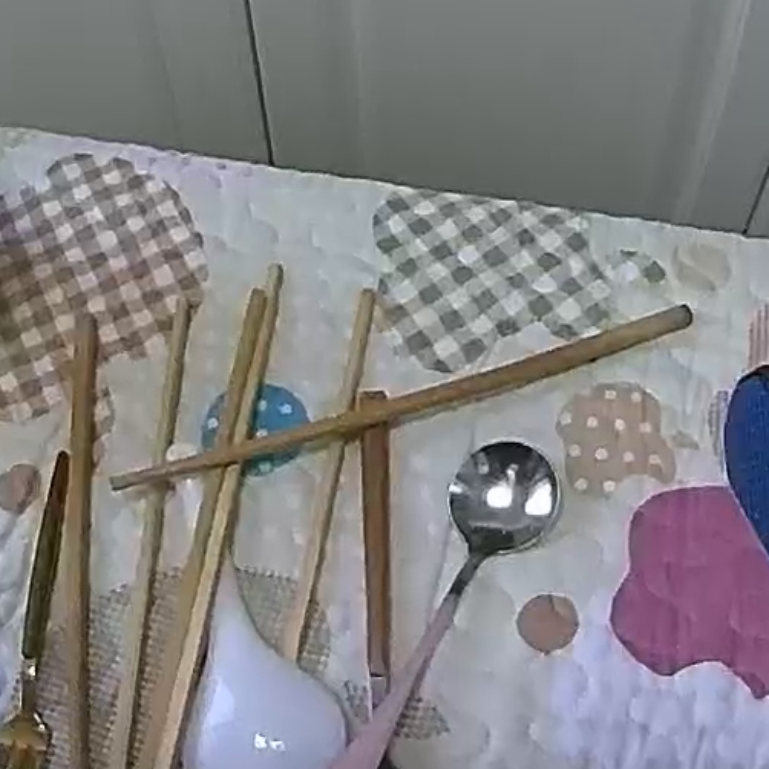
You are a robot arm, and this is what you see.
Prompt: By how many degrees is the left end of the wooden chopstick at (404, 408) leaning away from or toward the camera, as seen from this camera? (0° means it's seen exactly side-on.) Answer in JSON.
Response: {"direction": "toward", "degrees": 10}

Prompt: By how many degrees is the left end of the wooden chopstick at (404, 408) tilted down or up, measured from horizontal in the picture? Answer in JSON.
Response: {"direction": "down", "degrees": 16}

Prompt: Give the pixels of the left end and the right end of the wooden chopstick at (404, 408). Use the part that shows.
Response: (111, 482) and (692, 313)

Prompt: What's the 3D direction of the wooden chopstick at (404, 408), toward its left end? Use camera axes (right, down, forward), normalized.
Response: x=-0.95, y=0.27, z=-0.14

